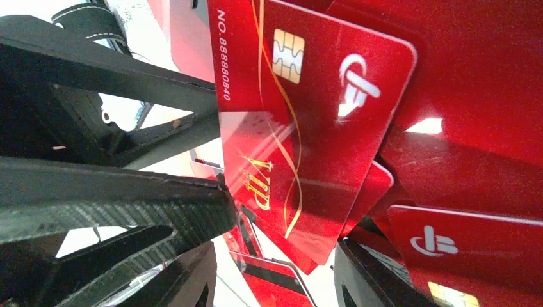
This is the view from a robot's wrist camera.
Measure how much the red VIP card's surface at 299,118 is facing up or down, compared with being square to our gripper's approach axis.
14° down
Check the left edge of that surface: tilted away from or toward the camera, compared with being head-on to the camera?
away from the camera
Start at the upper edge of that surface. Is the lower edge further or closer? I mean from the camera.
further
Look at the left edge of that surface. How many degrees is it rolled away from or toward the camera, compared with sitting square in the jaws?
37° away from the camera
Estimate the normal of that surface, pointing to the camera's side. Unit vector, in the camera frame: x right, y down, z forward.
x=-0.63, y=0.51, z=-0.59
